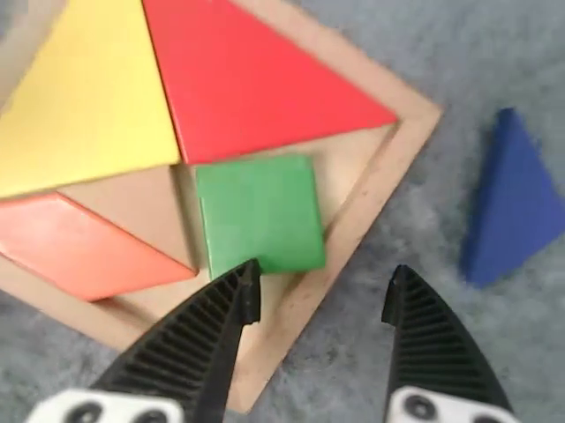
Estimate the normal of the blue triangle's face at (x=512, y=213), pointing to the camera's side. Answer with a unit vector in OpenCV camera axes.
x=0.12, y=0.12, z=-0.99

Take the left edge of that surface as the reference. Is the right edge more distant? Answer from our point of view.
yes

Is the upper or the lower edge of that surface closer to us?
the upper edge

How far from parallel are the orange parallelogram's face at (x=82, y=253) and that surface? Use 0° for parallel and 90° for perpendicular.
2 deg

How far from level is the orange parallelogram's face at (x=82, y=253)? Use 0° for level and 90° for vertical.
2 deg

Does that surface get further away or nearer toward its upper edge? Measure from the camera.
nearer

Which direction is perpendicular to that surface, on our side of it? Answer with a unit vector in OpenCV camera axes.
x=0.09, y=0.16, z=-0.98

